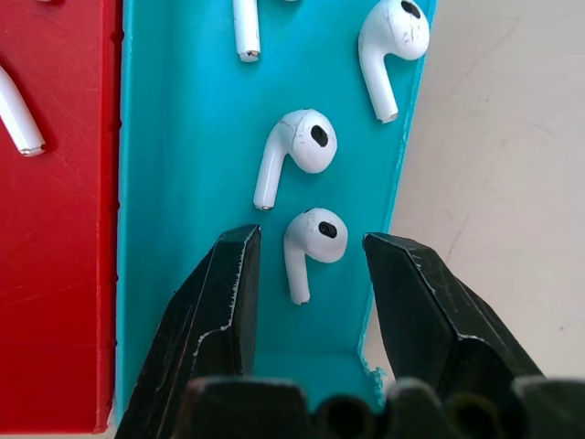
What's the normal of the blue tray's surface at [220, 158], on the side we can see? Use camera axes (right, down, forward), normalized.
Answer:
x=0.17, y=0.24, z=-0.96
